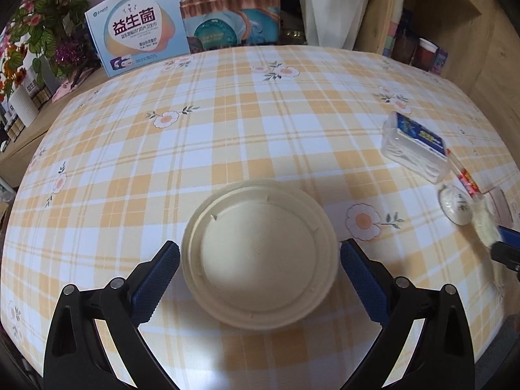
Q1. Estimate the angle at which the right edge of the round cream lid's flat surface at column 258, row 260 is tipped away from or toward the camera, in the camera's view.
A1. Toward by 1 deg.

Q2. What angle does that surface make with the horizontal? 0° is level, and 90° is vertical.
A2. 0 deg.

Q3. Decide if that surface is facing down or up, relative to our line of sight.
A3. Up.

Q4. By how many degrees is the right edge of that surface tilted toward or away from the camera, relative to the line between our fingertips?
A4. Toward by 2 deg.

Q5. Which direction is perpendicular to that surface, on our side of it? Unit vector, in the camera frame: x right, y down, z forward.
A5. (-0.01, -0.50, -0.87)

